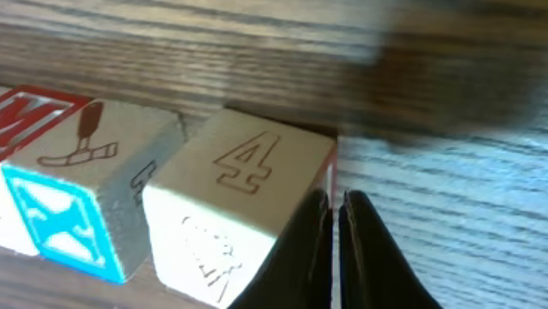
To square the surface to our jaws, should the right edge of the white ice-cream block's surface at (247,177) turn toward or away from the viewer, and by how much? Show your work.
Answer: Normal (right, down, forward): (-0.05, -0.74, -0.67)
Line between the fingertips: (0.99, 0.02, -0.12)
Result: turn it 1° toward the viewer
